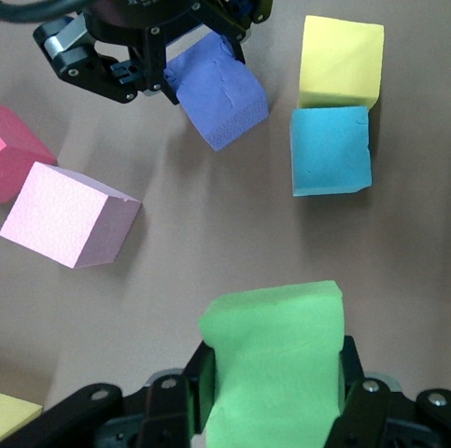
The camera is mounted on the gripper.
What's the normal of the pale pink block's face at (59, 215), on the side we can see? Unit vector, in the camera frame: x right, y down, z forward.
x=-0.17, y=-0.02, z=-0.99
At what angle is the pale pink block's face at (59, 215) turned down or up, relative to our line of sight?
up by 3°
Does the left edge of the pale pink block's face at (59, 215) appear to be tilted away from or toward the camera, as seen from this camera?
away from the camera
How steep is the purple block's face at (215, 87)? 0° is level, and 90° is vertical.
1°
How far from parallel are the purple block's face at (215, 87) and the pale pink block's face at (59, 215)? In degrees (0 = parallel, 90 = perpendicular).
1°
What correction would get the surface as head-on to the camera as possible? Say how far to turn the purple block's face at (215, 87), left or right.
turn it right by 11°
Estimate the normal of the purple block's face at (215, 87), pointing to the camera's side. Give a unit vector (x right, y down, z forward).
x=-0.17, y=-0.01, z=-0.99
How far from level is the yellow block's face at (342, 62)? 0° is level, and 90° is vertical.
1°
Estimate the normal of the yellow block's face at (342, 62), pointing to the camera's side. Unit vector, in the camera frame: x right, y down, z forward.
x=-0.17, y=0.00, z=-0.99
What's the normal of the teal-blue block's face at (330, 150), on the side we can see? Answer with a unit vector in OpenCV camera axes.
x=-0.16, y=-0.02, z=-0.99
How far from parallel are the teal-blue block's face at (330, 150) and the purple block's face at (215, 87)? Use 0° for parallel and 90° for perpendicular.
1°
